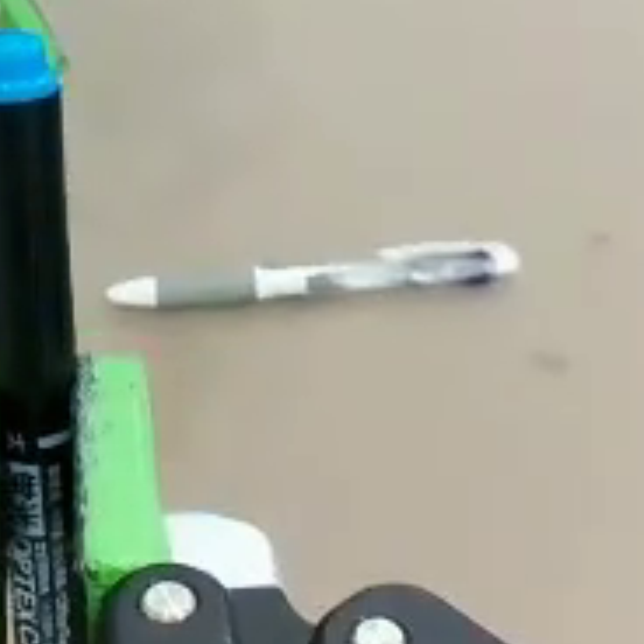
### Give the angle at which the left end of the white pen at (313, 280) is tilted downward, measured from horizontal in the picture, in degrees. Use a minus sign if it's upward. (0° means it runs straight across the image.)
6

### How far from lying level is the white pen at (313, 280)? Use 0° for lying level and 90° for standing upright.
1 degree

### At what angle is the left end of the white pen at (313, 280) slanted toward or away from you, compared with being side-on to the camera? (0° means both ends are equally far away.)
Toward me by 12 degrees

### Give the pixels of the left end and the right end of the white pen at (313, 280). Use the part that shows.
(106, 302) and (519, 257)

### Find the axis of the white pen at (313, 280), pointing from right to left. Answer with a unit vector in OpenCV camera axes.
[-0.97, 0.11, -0.20]

